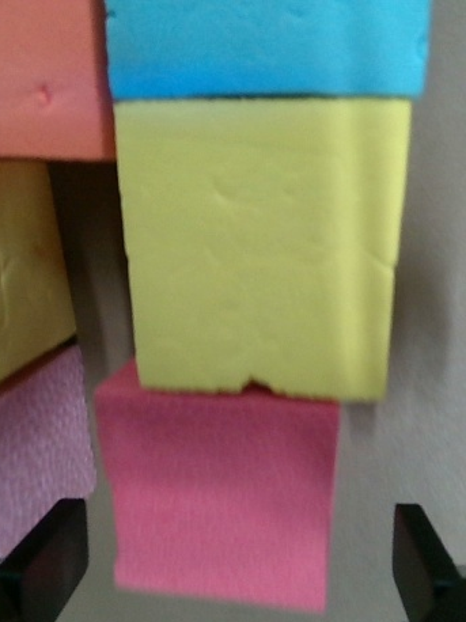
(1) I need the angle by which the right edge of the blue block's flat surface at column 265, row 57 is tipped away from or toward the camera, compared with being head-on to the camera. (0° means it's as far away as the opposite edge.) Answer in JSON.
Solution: {"direction": "toward", "degrees": 8}
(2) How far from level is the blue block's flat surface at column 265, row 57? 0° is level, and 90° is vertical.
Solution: 1°
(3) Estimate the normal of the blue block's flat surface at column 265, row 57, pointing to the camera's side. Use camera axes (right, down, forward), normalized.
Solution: x=-0.19, y=0.28, z=-0.94
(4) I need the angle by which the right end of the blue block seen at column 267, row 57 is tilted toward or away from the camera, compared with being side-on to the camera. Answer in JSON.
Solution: {"direction": "toward", "degrees": 8}
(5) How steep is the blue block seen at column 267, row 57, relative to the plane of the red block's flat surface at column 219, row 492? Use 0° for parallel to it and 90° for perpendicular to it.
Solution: 1°
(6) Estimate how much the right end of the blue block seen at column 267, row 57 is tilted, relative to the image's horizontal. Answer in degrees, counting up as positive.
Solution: 1
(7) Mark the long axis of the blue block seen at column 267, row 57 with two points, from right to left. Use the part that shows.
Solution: column 427, row 55 and column 106, row 60
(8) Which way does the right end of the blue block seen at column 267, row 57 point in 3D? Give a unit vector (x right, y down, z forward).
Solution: x=0.98, y=0.03, z=-0.19
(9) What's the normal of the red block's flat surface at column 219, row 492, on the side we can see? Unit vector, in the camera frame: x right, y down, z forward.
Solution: x=-0.18, y=0.28, z=-0.94
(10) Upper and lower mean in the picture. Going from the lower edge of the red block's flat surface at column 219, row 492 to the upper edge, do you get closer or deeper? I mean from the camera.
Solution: Closer
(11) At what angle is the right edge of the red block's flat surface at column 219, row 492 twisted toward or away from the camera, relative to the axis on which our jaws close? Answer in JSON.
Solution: {"direction": "toward", "degrees": 6}
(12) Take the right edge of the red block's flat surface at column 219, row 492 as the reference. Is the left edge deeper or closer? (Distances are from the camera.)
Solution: Deeper
